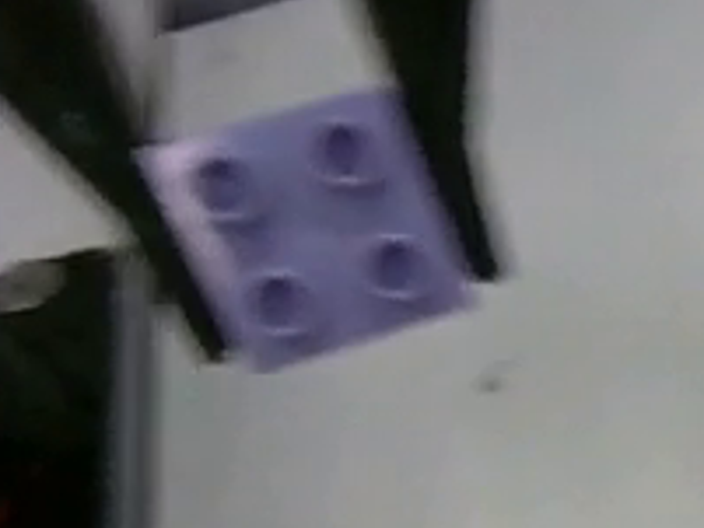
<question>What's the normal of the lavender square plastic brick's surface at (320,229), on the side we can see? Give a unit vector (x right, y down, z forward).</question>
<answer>[-0.14, -0.10, -0.98]</answer>
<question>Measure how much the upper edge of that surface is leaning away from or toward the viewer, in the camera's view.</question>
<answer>Away from the viewer by 7°.</answer>
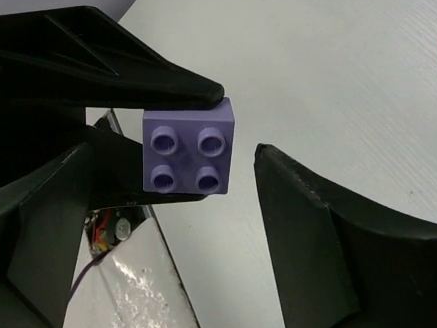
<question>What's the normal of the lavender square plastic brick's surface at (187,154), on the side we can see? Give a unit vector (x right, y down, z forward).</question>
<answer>[-0.01, 0.56, -0.83]</answer>
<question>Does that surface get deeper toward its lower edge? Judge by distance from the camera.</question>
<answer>Yes.</answer>
